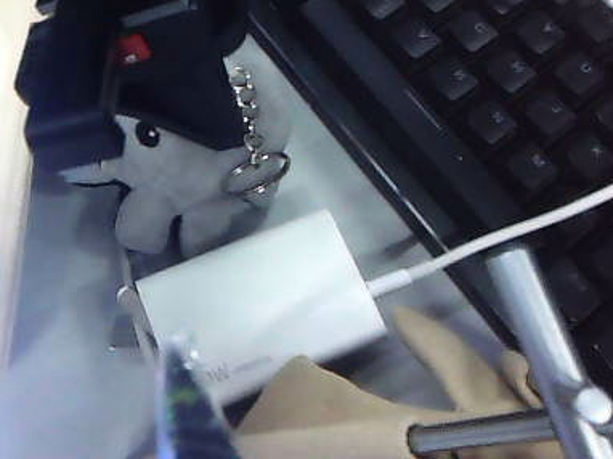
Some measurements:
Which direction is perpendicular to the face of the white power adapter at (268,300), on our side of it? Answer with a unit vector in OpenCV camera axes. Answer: (0.17, -0.20, -0.96)
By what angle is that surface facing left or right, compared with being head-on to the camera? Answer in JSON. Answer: {"direction": "right", "degrees": 7}
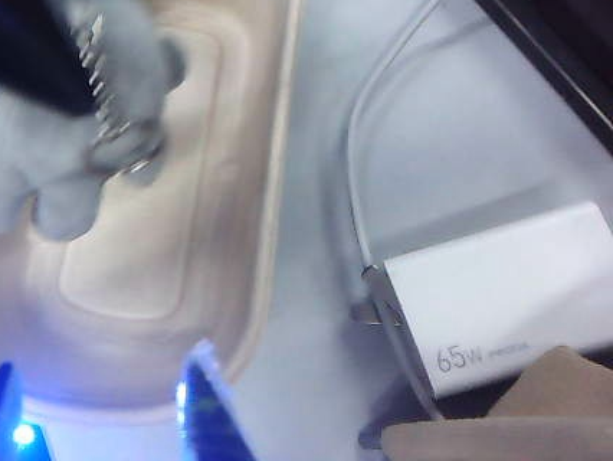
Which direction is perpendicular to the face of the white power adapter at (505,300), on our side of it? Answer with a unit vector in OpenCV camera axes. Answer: (-0.06, -0.19, -0.98)
